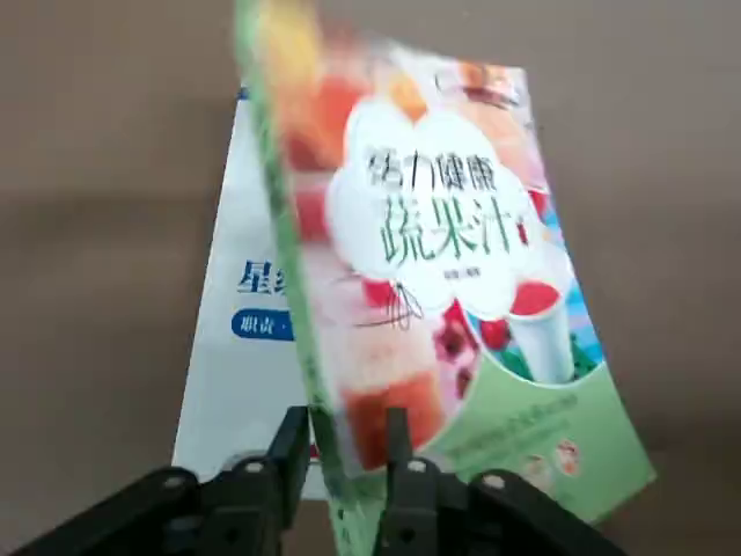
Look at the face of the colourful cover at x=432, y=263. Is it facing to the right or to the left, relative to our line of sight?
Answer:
Right.
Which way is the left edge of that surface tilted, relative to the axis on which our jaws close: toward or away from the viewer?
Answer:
Toward.
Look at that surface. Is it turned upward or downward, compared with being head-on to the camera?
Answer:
Up.
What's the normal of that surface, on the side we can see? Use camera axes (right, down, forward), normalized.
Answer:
(0.50, -0.29, -0.81)
